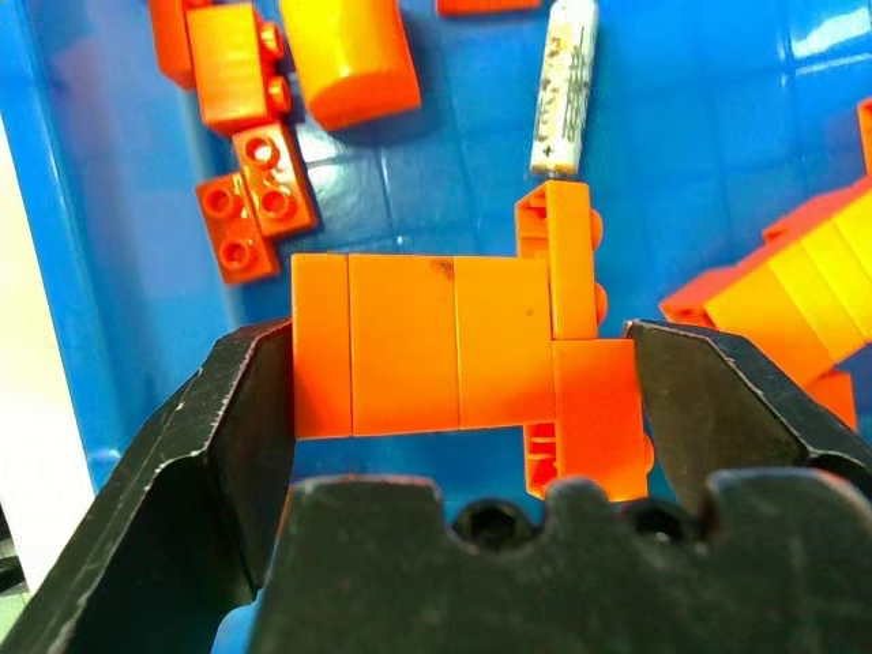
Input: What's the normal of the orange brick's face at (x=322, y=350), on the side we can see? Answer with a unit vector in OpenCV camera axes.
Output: (0.20, -0.04, -0.98)
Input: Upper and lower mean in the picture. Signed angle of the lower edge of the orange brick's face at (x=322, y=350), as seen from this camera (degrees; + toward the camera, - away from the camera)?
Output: 0
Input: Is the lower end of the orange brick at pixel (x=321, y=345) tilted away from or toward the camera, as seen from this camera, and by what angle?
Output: 1° toward the camera
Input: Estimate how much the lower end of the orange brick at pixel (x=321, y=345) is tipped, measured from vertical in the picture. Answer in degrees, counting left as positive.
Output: 0
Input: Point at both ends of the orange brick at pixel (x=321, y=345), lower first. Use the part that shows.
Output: (x=322, y=438) and (x=321, y=254)
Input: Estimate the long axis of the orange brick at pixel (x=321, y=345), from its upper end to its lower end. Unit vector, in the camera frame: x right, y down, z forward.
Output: (0.02, 1.00, -0.04)
